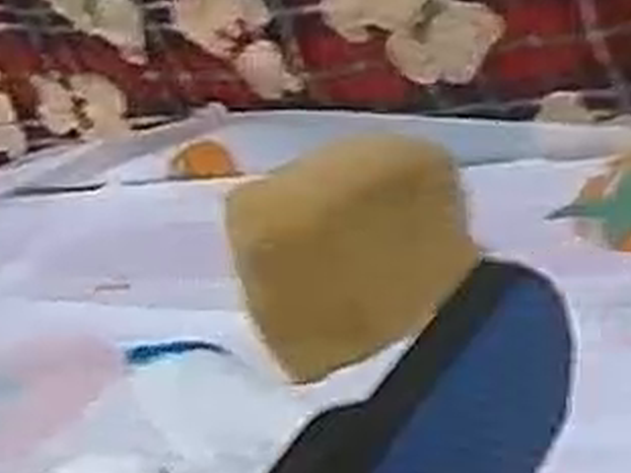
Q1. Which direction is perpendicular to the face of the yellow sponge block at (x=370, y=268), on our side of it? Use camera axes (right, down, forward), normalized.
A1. x=0.18, y=0.42, z=-0.89

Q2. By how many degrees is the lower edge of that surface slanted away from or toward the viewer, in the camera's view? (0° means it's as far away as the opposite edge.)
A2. 26° away

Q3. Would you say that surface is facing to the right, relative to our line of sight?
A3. yes

